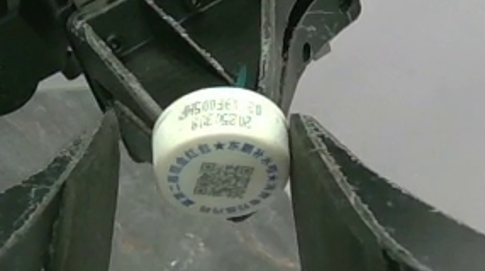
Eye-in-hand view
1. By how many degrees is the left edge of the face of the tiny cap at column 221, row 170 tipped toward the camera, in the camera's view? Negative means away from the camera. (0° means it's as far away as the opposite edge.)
1
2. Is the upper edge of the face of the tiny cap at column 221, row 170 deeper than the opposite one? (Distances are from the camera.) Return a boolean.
false
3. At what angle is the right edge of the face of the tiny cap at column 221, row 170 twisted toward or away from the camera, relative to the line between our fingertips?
0 degrees
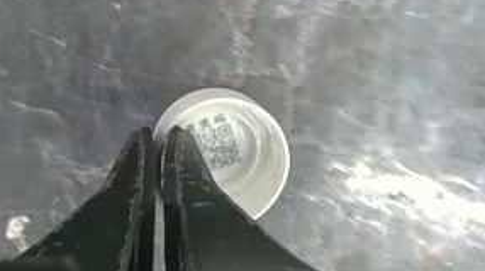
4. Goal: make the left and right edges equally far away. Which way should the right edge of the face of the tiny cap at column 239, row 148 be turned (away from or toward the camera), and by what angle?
turn it toward the camera by 7 degrees
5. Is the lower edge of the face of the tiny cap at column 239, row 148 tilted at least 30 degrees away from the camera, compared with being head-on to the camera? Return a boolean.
false
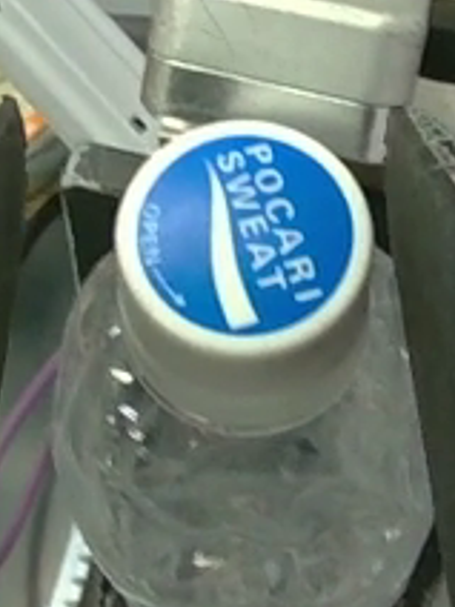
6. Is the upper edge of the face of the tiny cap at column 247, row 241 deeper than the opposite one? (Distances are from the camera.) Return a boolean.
true
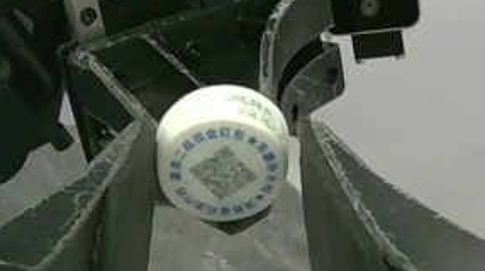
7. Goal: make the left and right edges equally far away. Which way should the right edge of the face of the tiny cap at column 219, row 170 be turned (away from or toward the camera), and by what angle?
turn it away from the camera by 2 degrees
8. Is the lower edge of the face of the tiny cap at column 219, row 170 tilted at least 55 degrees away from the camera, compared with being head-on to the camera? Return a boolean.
false
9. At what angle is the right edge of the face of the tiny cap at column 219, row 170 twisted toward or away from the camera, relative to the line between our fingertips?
0 degrees
